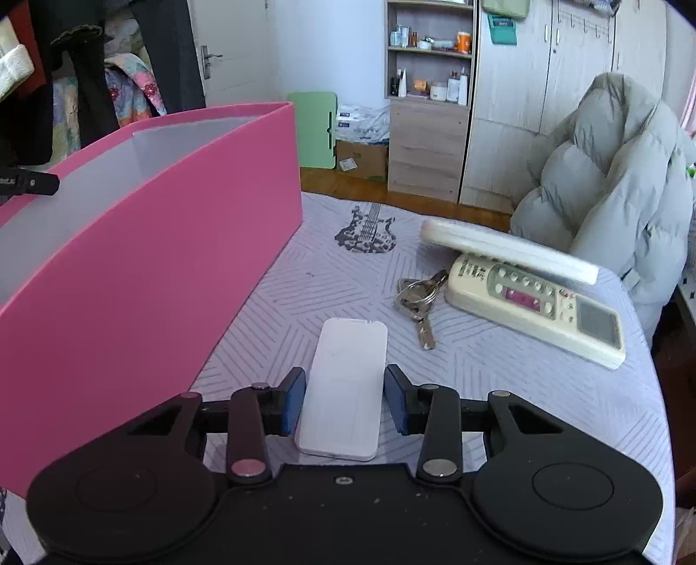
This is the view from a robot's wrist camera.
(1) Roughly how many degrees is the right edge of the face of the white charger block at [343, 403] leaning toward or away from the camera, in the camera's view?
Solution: Toward by 2°.
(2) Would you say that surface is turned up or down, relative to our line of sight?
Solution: Up.
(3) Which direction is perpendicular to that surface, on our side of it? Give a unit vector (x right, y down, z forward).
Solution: [-0.03, -0.72, -0.70]
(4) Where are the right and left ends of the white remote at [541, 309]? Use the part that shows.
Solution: [628, 350] and [450, 271]
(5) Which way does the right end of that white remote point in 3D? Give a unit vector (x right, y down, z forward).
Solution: [0.86, 0.35, -0.37]
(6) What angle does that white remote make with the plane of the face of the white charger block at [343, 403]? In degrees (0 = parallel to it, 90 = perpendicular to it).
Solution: 1°.
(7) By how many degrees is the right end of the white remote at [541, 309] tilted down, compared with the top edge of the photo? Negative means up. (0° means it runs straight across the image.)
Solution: 24
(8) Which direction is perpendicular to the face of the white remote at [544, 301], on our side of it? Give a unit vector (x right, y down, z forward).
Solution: [0.00, -0.72, -0.69]
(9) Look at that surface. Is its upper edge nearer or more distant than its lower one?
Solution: More distant.
